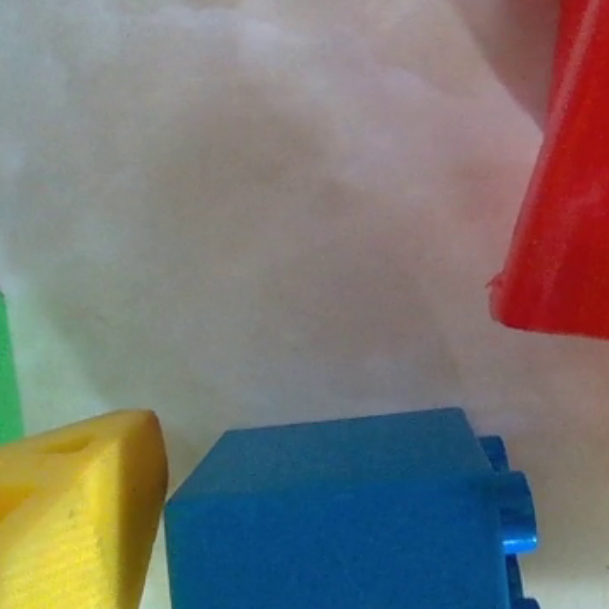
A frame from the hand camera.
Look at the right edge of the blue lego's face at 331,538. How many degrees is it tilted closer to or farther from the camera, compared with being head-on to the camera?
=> Closer by 5 degrees
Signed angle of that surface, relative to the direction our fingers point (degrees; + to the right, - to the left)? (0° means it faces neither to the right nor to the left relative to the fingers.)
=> 0
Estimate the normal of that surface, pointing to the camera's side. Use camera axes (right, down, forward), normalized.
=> [-0.12, 0.06, -0.99]
